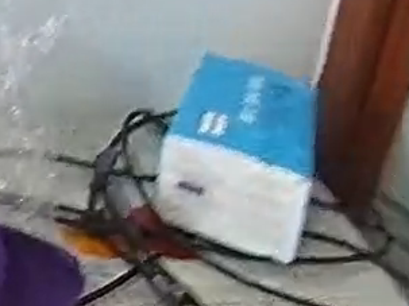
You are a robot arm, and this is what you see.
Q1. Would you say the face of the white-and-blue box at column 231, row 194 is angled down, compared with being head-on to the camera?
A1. Yes

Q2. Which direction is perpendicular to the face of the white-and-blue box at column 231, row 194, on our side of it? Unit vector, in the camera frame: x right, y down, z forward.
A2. [-0.15, 0.36, -0.92]

